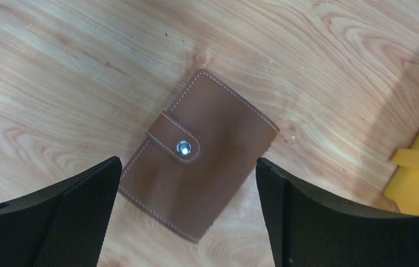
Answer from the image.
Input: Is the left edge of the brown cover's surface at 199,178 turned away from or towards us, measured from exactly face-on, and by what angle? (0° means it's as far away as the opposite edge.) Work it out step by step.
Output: Normal (right, down, forward): [0.15, 0.06, -0.99]
Result: towards by 7 degrees
